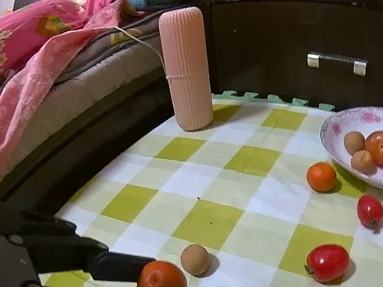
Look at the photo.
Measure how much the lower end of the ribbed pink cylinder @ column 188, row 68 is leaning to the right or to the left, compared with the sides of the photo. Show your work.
Ends: lower column 197, row 129; upper column 181, row 8
Result: Right by 7 degrees.
